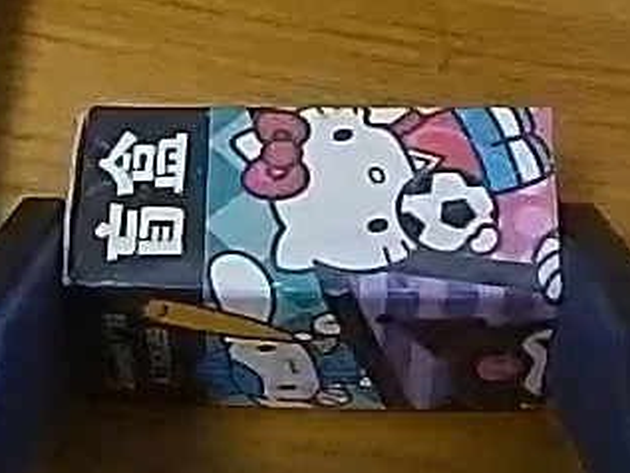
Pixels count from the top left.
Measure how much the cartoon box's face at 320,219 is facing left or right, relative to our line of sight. 1 degree left
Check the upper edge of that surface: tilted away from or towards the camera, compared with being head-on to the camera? Away
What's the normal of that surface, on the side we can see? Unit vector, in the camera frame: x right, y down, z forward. [-0.01, -0.57, -0.82]
